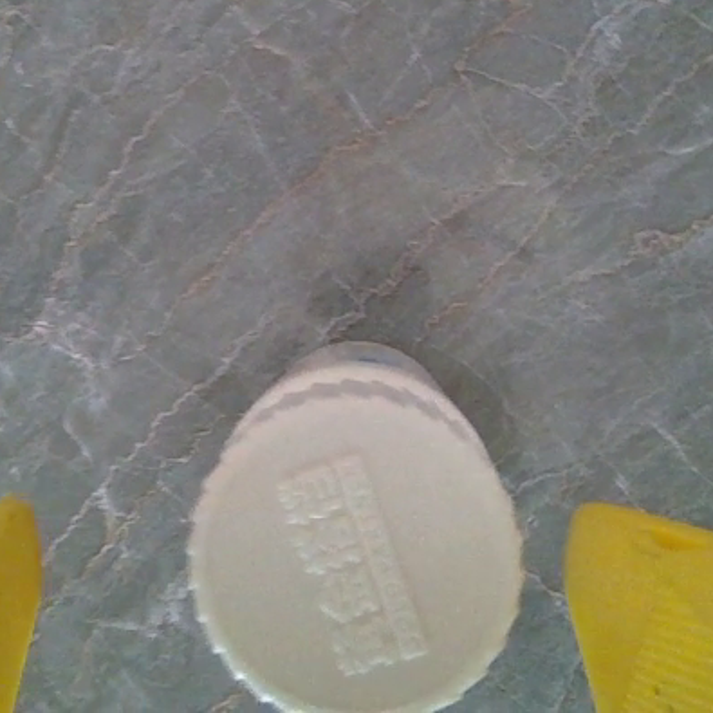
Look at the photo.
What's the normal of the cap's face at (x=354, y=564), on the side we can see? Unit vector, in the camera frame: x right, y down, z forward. (-0.03, 0.02, -1.00)
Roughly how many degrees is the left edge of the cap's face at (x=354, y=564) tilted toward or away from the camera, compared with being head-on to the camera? 2° away
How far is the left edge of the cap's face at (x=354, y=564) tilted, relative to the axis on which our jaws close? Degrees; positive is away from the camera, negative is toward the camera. 6
